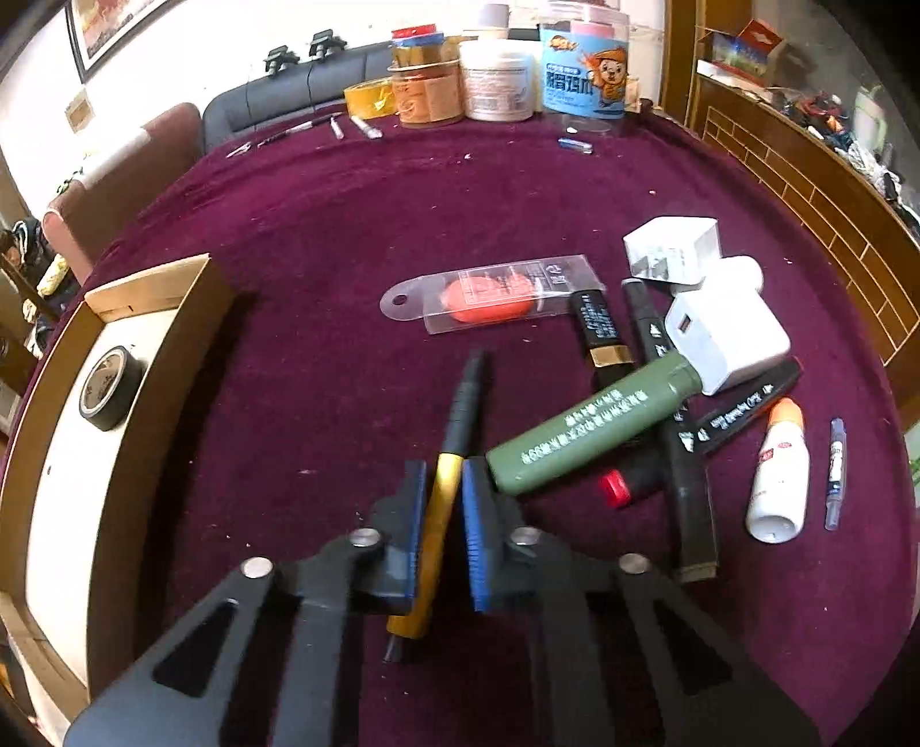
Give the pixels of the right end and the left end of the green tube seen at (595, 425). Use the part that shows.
(693, 365) and (492, 477)
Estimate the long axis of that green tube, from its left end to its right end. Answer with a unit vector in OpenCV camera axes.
x=0.86, y=-0.48, z=-0.19
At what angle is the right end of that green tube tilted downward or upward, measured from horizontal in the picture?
29° upward
